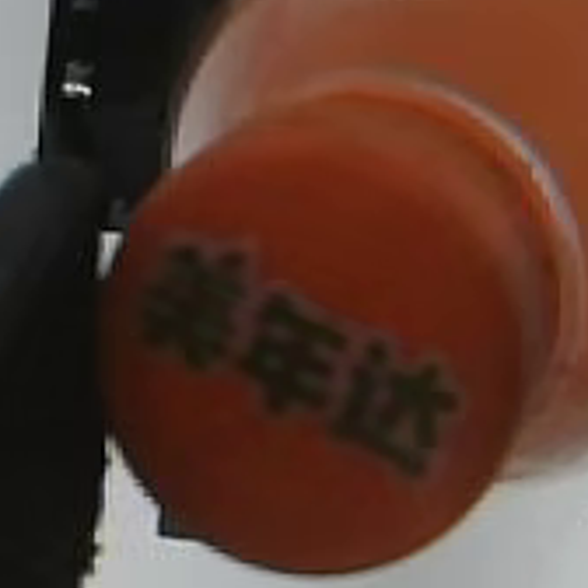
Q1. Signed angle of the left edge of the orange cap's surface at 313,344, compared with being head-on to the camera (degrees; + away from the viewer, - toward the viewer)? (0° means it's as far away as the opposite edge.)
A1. 1

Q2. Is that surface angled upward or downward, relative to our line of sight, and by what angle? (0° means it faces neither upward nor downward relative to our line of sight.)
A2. 5° up

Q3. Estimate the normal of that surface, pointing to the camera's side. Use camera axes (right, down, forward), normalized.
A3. (-0.04, -0.12, -0.99)

